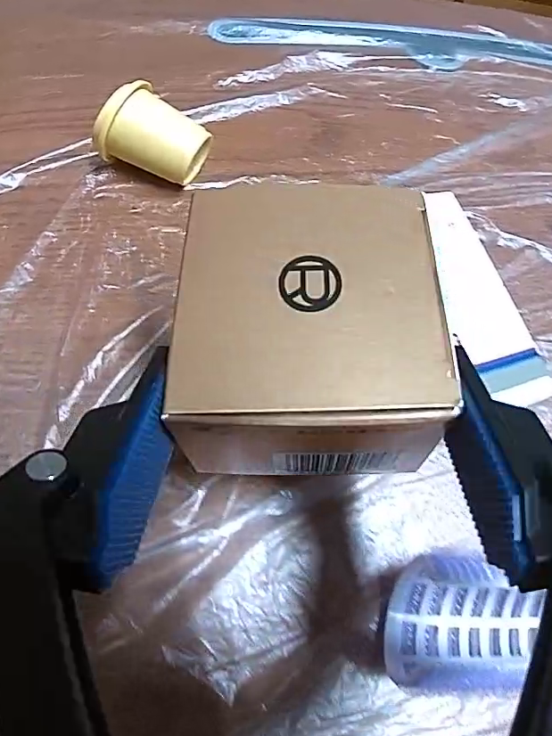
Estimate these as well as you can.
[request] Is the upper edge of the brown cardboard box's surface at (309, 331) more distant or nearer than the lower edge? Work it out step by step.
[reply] Normal (right, down, forward): x=-0.05, y=-0.37, z=-0.93
Result: more distant
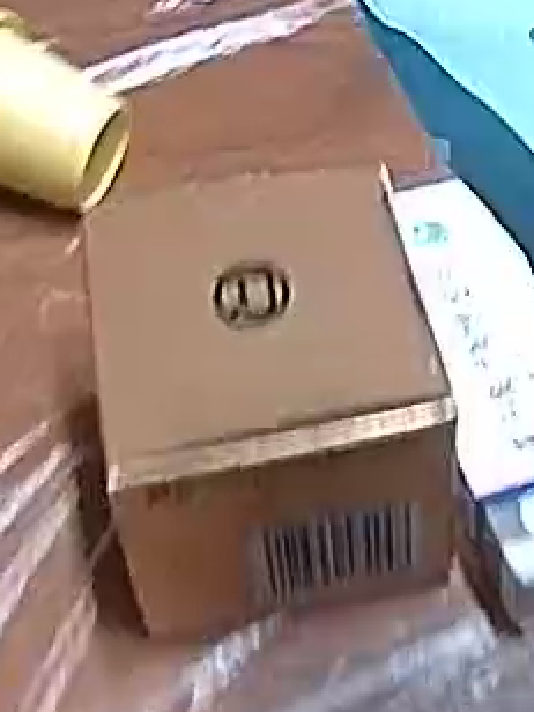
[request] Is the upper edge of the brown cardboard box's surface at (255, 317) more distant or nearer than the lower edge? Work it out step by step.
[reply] Normal (right, down, forward): x=-0.08, y=-0.66, z=-0.75
Result: more distant
